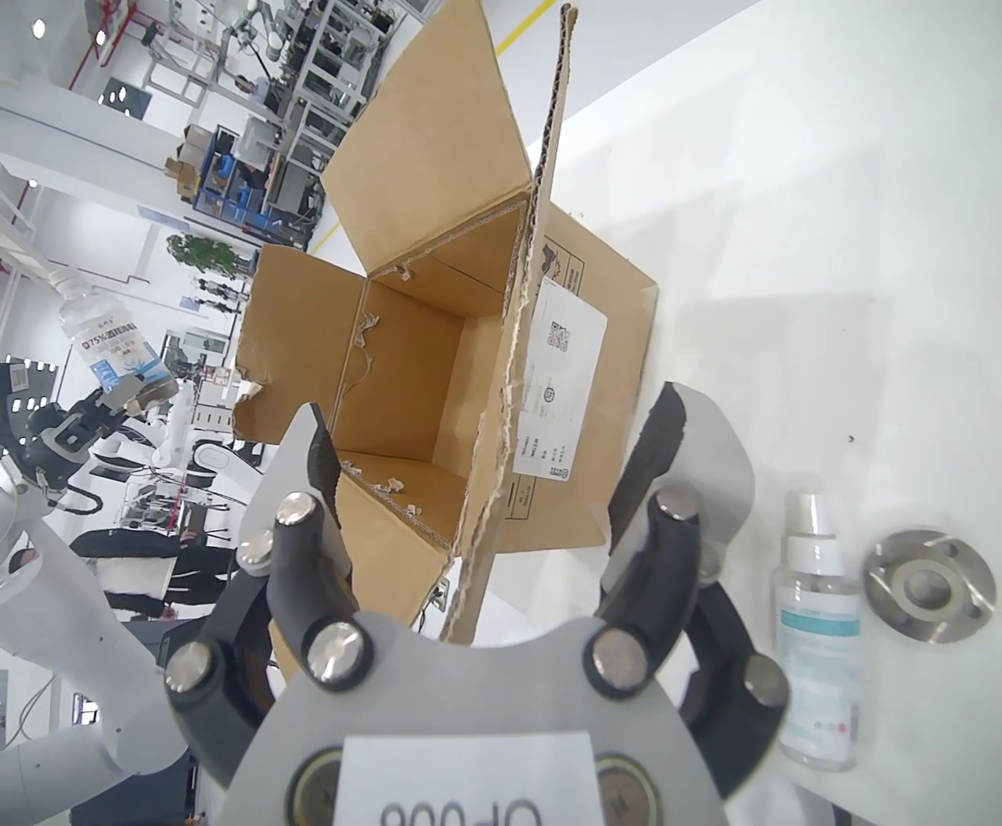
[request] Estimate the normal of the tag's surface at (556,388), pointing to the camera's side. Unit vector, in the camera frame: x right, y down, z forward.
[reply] (0.64, 0.15, -0.75)
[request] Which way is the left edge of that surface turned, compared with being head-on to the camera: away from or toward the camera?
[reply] toward
